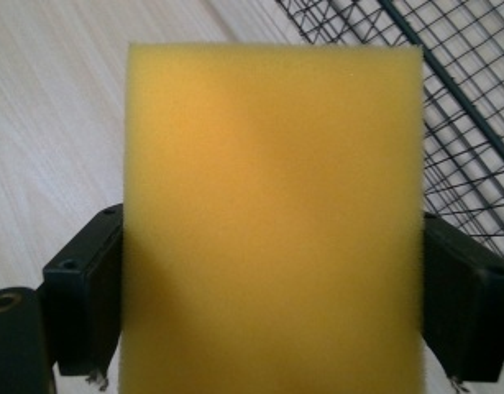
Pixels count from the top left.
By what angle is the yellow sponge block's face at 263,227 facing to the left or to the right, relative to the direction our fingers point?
1 deg to the left

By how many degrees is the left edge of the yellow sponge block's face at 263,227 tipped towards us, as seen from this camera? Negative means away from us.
5

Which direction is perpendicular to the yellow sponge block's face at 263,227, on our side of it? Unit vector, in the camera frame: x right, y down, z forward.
(0.06, 0.04, -1.00)

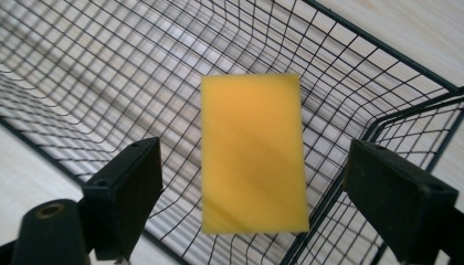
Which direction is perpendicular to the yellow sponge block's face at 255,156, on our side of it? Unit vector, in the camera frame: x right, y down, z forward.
(-0.02, -0.12, -0.99)

